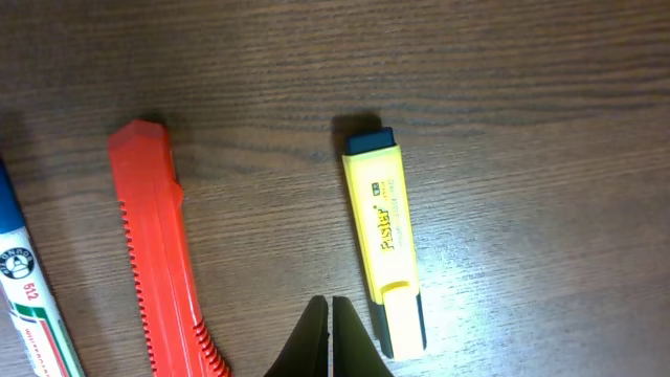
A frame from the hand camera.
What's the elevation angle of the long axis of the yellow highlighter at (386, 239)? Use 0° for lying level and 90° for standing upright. 1 deg
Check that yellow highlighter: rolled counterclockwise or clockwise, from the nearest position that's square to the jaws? Counterclockwise
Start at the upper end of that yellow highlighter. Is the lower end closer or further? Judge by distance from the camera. Further
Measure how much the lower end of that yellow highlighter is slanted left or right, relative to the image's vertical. Right by 10 deg
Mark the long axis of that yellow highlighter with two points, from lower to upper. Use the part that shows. (407, 359) and (366, 131)
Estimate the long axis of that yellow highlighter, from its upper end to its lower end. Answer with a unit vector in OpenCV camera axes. [0.20, 0.94, 0.27]
